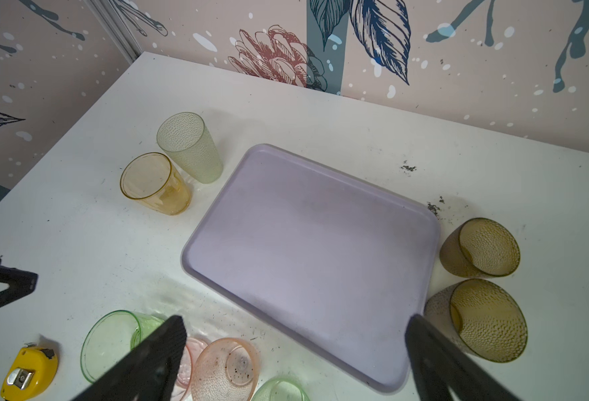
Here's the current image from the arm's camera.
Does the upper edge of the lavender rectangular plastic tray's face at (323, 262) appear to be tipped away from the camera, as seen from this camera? yes
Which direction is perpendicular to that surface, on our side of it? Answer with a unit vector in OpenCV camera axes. (-0.07, -0.43, -0.90)
